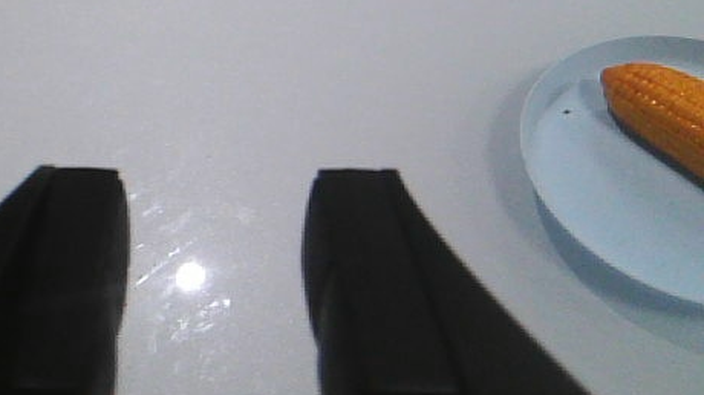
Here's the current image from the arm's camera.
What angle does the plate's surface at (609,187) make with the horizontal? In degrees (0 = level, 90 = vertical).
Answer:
0°.
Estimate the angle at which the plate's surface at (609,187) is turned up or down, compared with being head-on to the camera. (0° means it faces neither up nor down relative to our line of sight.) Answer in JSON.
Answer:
{"direction": "up", "degrees": 35}
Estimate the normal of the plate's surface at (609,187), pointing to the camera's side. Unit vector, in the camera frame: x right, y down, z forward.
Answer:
x=0.00, y=-0.54, z=-0.84
